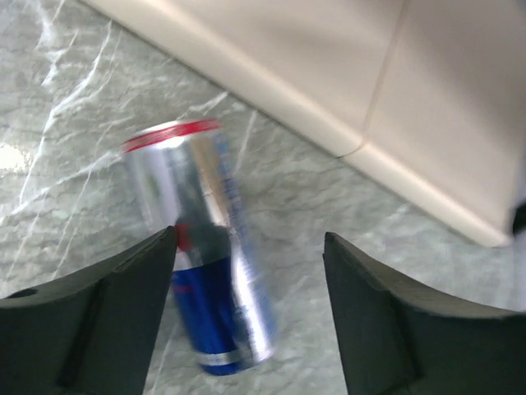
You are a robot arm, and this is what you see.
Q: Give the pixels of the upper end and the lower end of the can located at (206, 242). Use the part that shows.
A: (170, 121) and (245, 368)
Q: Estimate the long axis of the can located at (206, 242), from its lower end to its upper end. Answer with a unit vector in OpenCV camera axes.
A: (-0.27, -0.96, -0.10)
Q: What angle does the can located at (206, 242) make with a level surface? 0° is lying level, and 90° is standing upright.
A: 3°
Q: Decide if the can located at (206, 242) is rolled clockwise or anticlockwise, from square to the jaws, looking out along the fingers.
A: anticlockwise
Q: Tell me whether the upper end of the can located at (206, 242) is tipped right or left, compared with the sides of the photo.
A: left
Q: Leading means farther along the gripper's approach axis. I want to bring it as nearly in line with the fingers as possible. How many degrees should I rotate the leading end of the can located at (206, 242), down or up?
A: turn it 46° down
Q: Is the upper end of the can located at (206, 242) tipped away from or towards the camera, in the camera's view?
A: towards
